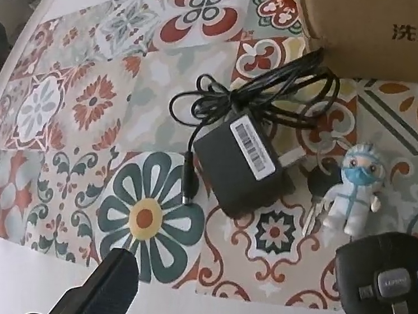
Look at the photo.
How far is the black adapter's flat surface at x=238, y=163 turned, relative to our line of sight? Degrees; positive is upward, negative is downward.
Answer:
14
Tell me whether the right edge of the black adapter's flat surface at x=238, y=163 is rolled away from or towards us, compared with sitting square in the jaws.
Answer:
Towards us
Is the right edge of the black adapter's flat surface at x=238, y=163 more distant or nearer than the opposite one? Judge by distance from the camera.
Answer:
Nearer
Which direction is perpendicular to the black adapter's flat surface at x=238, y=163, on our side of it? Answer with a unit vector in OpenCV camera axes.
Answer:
x=-0.42, y=-0.24, z=-0.88
